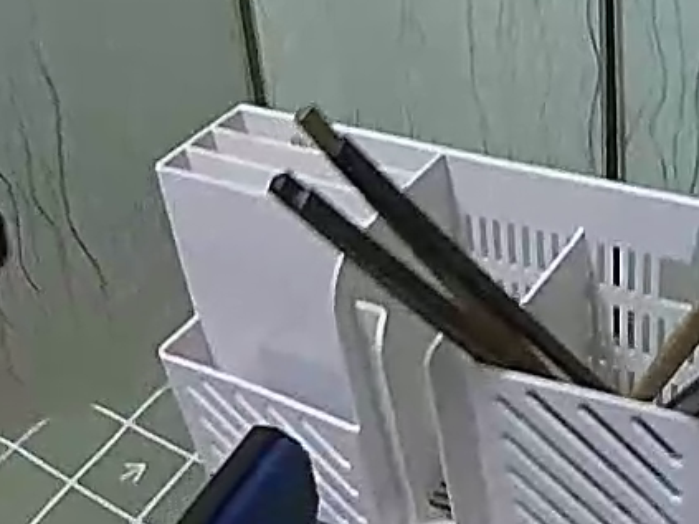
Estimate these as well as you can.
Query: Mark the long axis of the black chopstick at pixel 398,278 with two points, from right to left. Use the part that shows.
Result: 525,377 and 274,176
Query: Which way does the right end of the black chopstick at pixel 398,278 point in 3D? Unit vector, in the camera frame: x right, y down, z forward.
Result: (0.70, 0.54, 0.46)
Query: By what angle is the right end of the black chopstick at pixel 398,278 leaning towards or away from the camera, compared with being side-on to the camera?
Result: 31 degrees away
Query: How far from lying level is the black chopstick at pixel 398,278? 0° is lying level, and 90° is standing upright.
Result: 53 degrees
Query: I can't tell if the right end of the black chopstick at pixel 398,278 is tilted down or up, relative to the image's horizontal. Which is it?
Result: down
